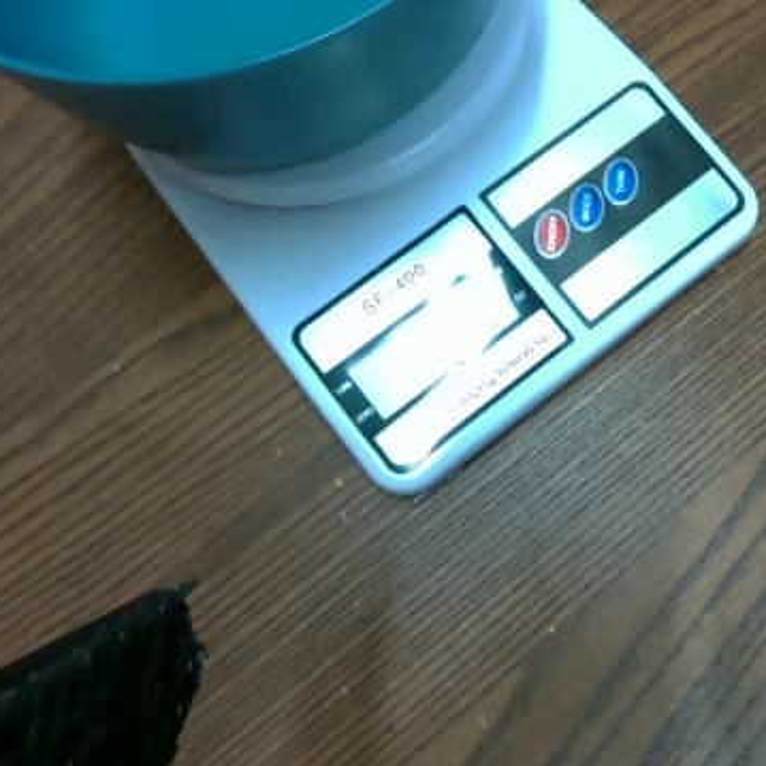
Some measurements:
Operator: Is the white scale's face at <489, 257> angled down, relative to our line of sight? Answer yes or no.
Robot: No.
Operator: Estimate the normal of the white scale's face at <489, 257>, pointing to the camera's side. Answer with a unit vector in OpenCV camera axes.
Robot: (-0.18, -0.18, -0.97)
